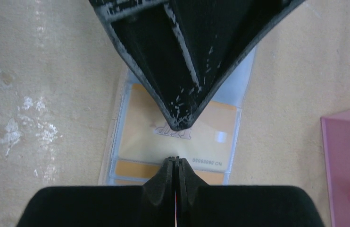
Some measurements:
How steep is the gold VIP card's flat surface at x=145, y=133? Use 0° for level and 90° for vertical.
8 degrees.
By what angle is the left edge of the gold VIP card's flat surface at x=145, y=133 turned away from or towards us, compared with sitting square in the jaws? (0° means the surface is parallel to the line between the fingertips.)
Towards by 6 degrees.
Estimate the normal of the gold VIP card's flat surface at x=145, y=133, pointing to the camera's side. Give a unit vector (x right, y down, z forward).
[0.10, 0.04, -0.99]
